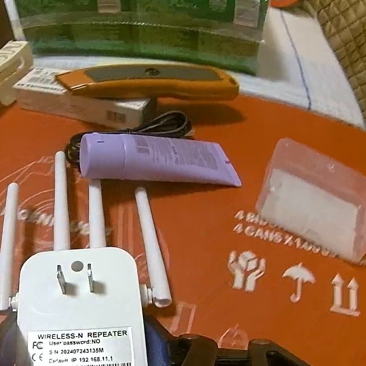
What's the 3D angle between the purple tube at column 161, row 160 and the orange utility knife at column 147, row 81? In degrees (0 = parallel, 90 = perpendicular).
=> 13 degrees.
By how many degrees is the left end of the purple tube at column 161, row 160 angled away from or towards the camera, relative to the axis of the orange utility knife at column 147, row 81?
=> Towards by 12 degrees.
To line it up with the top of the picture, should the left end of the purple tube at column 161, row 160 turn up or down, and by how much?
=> Turn it down by 5 degrees.
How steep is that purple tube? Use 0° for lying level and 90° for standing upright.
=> 16 degrees.
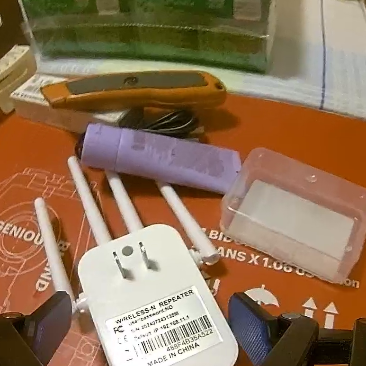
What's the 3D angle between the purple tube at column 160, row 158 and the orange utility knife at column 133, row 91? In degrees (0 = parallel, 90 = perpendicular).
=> 18 degrees.
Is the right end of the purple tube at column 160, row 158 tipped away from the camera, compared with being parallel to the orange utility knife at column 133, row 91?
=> Yes.
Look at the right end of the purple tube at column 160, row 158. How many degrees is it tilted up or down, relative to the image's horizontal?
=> Down by 12 degrees.
